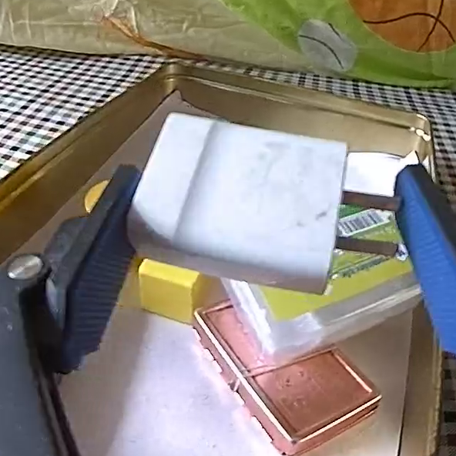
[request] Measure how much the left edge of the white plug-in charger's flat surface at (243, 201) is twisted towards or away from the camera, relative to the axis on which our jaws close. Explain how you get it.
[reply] Normal (right, down, forward): x=-0.07, y=-0.36, z=-0.93
Line between the fingertips: x=1.00, y=0.02, z=-0.07
Result: 0°
